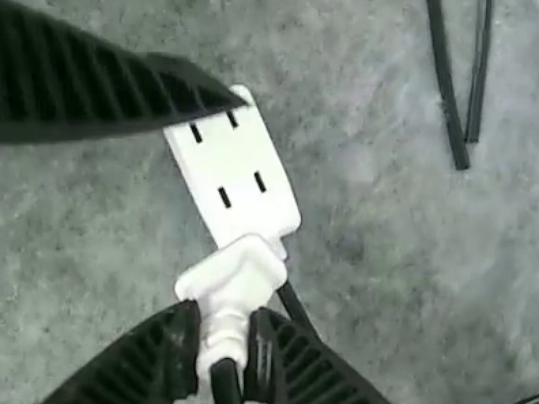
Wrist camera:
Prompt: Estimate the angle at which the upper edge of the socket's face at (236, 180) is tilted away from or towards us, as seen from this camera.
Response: 3° away

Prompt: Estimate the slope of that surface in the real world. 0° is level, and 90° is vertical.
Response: 5°

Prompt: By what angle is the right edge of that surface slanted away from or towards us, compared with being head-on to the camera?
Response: 6° away

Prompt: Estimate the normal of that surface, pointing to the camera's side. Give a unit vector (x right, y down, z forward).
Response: (0.15, -0.03, -0.99)

